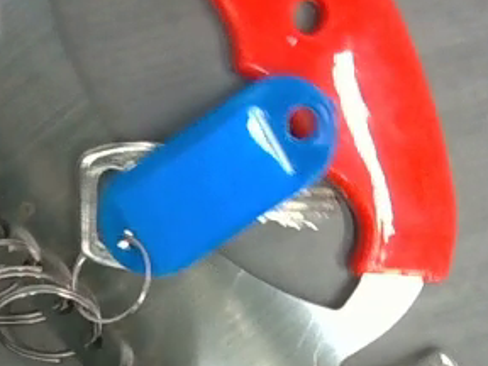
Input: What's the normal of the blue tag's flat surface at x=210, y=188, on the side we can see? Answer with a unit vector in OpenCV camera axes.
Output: (0.18, 0.05, -0.98)
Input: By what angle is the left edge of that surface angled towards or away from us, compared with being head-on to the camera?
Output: Towards by 8°
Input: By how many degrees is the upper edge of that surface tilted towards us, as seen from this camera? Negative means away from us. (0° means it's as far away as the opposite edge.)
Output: 3
